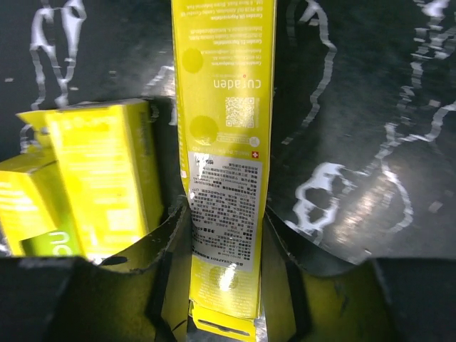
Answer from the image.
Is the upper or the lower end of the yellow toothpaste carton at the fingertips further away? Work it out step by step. Ends: lower (226, 340); upper (226, 0)
Axis, upper to lower (right, down, forward): x=0.00, y=0.96, z=0.29
Result: the lower end
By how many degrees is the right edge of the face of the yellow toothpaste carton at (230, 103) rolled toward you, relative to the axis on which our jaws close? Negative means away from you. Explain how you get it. Normal (right, down, forward): x=-0.27, y=0.31, z=-0.91
Line between the fingertips: x=1.00, y=-0.01, z=-0.01
Result: 15
